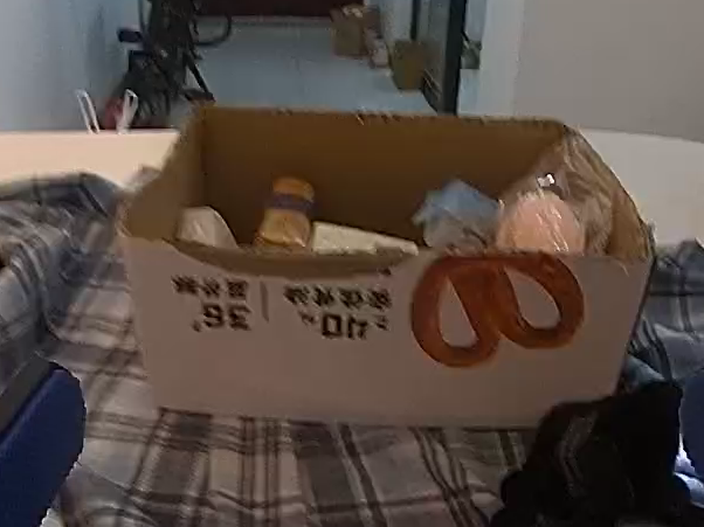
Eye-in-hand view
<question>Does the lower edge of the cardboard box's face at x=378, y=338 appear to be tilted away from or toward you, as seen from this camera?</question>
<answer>Away.</answer>
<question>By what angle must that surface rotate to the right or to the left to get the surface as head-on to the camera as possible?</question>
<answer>Turn it 2 deg right.</answer>
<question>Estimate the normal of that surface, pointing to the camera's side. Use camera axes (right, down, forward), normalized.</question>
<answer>x=-0.06, y=0.53, z=-0.85</answer>
